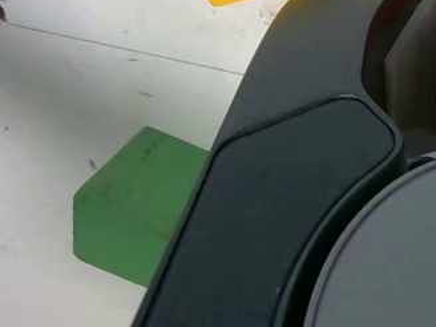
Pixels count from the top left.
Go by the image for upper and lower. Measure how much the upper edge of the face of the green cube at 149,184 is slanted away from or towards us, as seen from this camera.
31 degrees away
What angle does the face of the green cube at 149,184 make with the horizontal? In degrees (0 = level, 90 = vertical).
82 degrees
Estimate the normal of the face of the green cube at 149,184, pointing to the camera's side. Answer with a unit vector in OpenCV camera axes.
x=0.06, y=-0.54, z=-0.84
